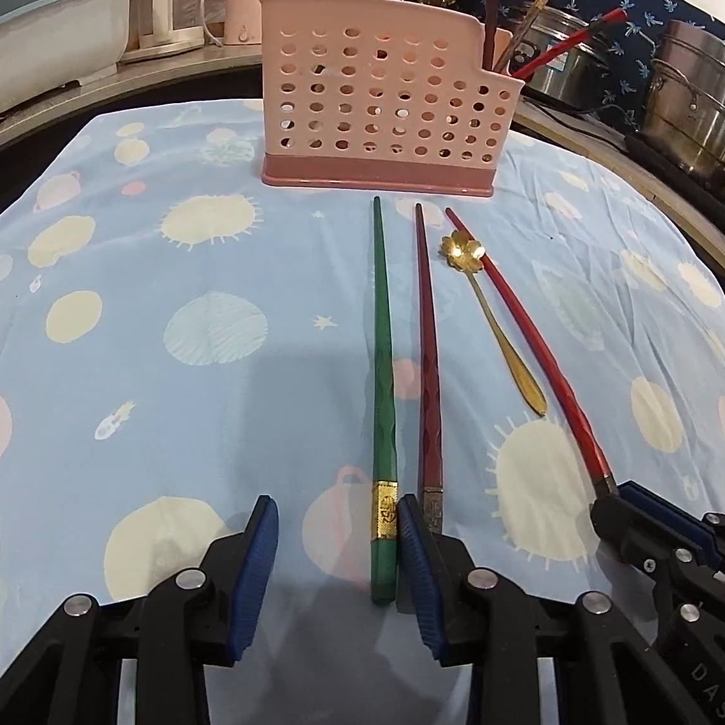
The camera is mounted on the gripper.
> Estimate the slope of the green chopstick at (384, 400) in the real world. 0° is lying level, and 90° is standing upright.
1 degree
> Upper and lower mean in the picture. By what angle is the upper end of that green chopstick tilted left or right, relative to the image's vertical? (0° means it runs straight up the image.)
1 degree left
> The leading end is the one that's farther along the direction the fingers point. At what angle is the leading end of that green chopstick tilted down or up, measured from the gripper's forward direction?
40 degrees up
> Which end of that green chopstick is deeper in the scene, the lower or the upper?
upper
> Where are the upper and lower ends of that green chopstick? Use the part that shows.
(376, 196) and (383, 604)
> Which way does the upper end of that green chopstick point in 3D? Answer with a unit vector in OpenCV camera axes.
(0.01, -0.76, 0.65)
